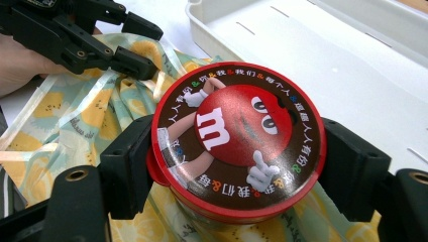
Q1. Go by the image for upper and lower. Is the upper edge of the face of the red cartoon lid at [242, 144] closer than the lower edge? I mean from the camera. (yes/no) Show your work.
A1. Normal (right, down, forward): x=0.03, y=-0.48, z=-0.88
Result: No.

